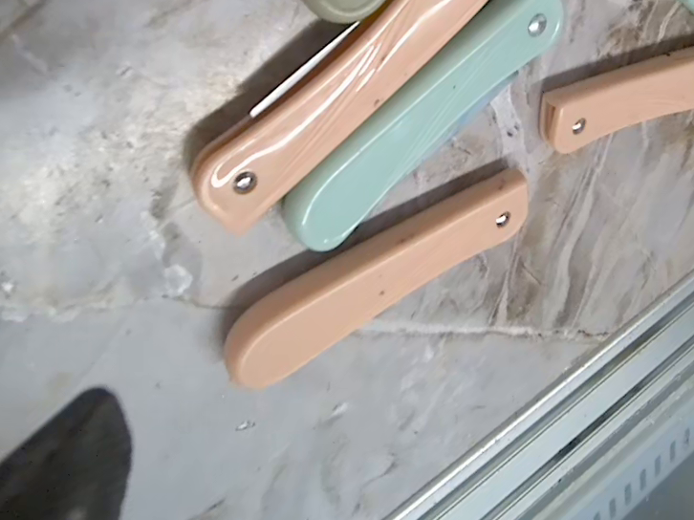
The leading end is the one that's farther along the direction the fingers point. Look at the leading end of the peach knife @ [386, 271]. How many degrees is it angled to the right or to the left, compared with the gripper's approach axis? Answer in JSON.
{"direction": "right", "degrees": 57}
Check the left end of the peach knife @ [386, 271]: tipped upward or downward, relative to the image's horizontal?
Down
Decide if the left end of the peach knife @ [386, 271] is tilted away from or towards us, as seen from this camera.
Towards
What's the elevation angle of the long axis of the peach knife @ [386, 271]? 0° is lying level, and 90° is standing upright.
1°
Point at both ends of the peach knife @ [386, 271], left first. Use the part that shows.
[226, 368] and [528, 184]
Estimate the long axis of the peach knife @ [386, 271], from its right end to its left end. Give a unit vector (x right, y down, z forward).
[-0.87, 0.45, -0.19]
